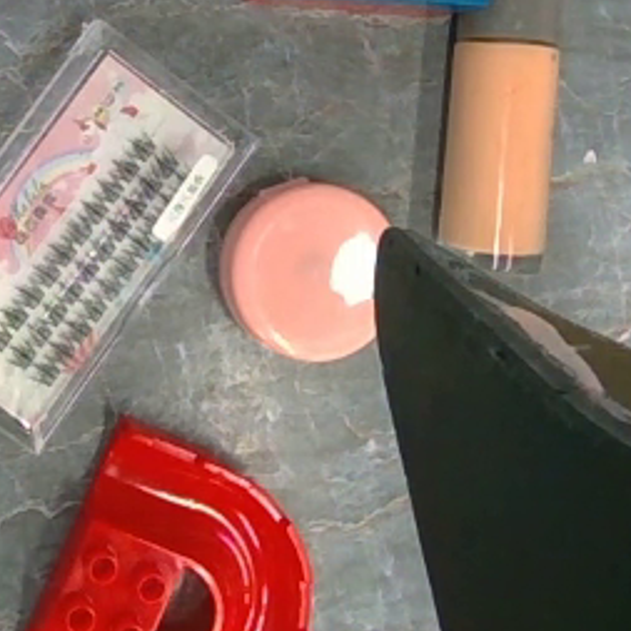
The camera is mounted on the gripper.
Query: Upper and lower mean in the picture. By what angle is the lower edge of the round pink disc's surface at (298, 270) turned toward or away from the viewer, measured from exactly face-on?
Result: 7° away from the viewer.
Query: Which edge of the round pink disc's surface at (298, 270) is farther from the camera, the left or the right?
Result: The right edge.
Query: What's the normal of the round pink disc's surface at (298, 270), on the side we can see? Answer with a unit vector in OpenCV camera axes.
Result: (0.33, 0.16, -0.93)
